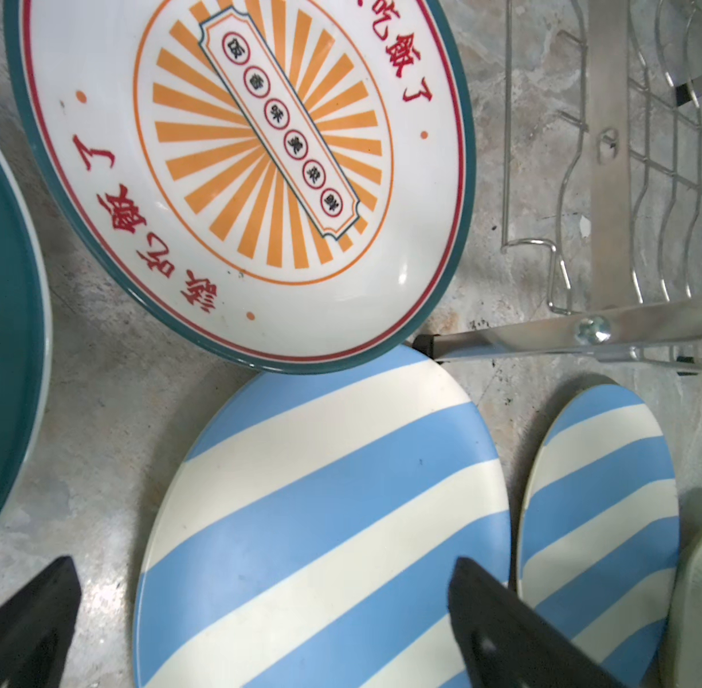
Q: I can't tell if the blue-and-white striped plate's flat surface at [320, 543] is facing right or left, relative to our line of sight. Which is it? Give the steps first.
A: Normal (right, down, forward): (0.61, -0.04, -0.79)
Result: Right
